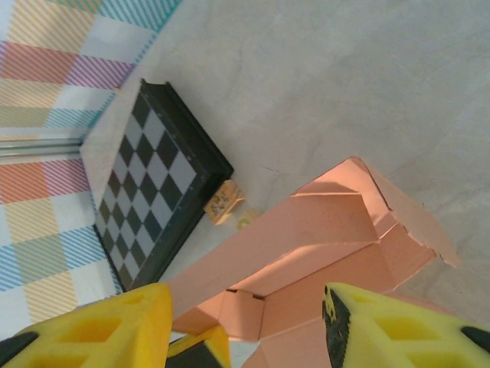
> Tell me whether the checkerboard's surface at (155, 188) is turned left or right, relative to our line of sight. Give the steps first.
Normal (right, down, forward): (-0.67, 0.15, -0.73)
Result: left
